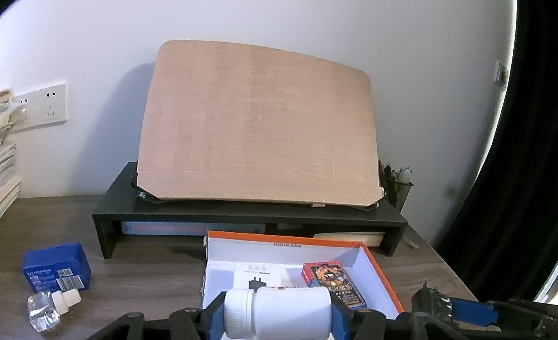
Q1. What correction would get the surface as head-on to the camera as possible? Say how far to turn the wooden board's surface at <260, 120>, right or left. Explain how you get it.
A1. Normal (right, down, forward): (0.29, -0.22, -0.93)
Result: turn it 14 degrees left

